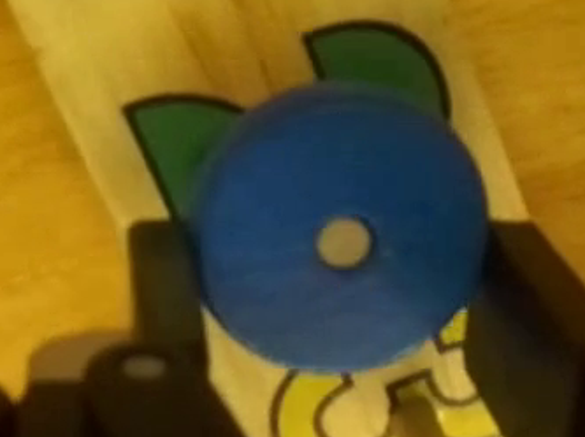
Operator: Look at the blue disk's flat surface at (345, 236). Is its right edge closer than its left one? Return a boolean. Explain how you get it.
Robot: Normal (right, down, forward): [0.10, 0.16, -0.98]
Result: False
